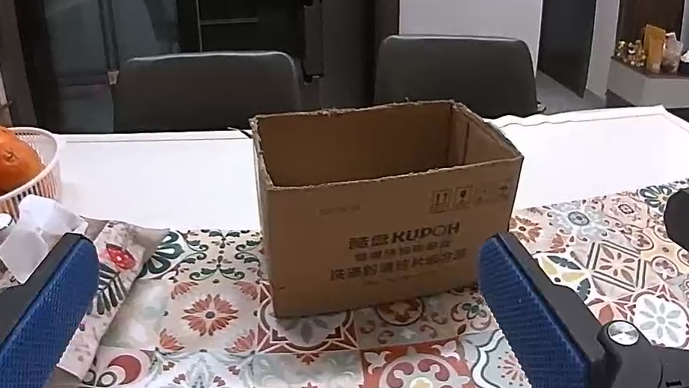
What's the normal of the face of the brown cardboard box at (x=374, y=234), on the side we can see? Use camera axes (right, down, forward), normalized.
x=0.22, y=0.54, z=-0.81
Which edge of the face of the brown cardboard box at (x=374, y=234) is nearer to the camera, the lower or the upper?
upper
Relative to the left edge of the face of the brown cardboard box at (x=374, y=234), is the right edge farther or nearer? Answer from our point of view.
farther
